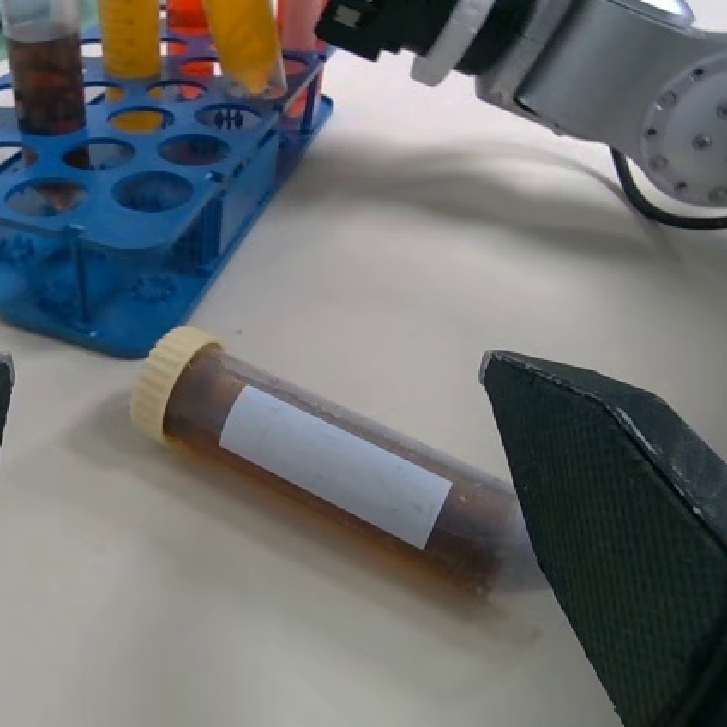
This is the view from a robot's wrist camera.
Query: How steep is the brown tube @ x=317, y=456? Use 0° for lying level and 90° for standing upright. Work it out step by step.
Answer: Ends: right x=514, y=558; left x=145, y=366
Axis, left to right (right, down, forward): x=0.90, y=0.41, z=-0.18
Up: x=0.13, y=-0.73, z=-0.67
Result: 4°
